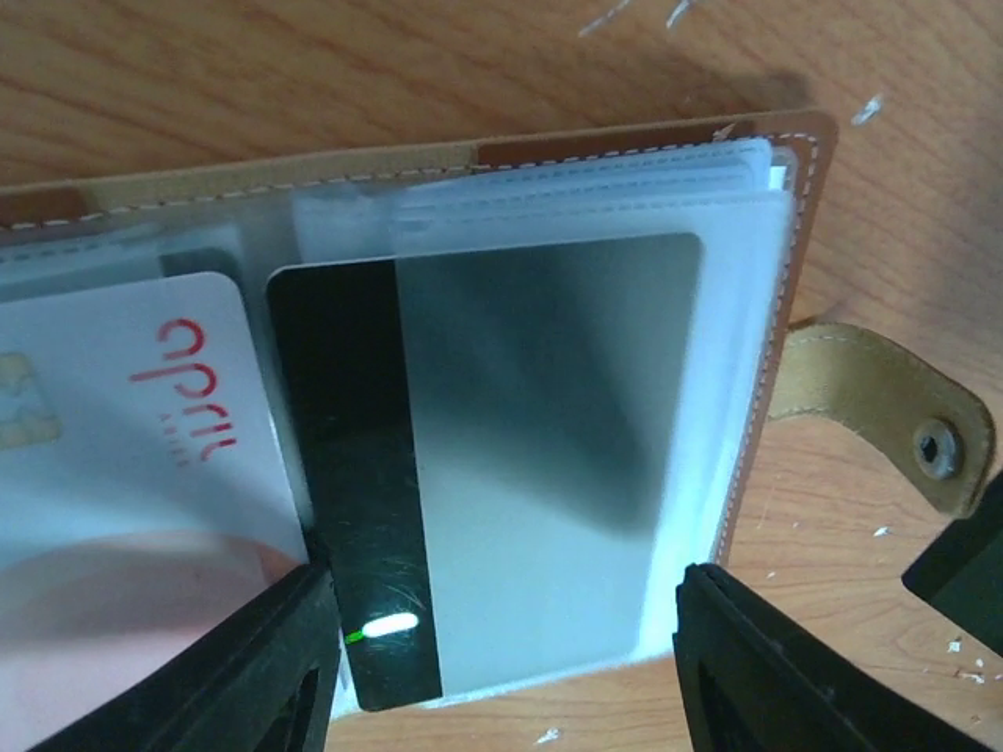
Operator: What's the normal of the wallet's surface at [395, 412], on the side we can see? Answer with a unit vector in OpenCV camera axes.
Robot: [0.29, 0.47, -0.83]
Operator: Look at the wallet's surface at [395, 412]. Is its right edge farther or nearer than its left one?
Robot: farther
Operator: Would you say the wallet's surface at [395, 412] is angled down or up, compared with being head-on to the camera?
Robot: down
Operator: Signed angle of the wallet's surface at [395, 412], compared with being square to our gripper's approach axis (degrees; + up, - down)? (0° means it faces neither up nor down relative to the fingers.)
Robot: -5
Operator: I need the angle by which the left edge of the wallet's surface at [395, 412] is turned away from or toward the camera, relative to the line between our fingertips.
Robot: 17° toward the camera
